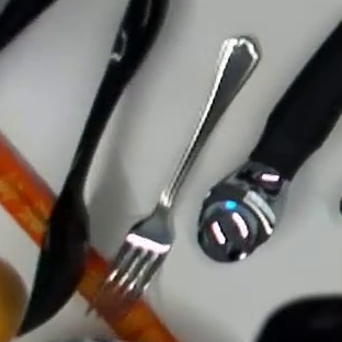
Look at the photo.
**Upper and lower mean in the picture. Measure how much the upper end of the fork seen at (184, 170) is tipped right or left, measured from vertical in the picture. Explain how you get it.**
Ends: upper (250, 37); lower (111, 315)
Result: right by 27 deg

